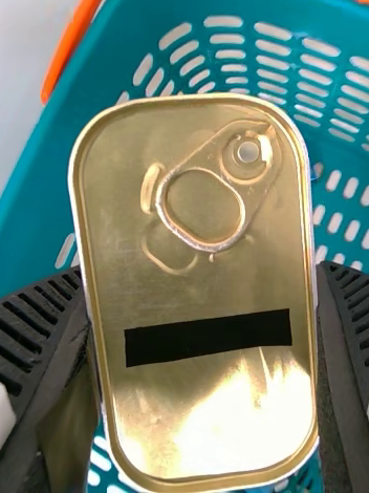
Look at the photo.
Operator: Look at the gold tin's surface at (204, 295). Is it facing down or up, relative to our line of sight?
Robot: Down
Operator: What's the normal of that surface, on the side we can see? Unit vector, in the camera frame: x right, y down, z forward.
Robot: [-0.01, 0.08, -1.00]
